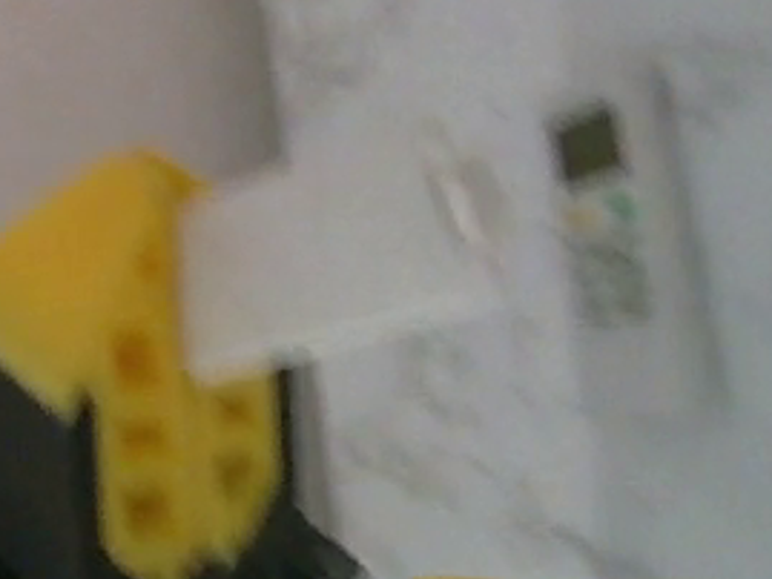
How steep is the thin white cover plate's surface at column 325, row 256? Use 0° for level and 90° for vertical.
27 degrees
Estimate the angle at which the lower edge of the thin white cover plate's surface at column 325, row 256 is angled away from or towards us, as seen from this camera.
away from us by 2 degrees
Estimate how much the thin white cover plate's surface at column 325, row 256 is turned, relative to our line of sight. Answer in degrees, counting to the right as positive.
-38
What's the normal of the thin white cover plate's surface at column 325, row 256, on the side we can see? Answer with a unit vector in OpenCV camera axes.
(-0.57, 0.05, -0.82)
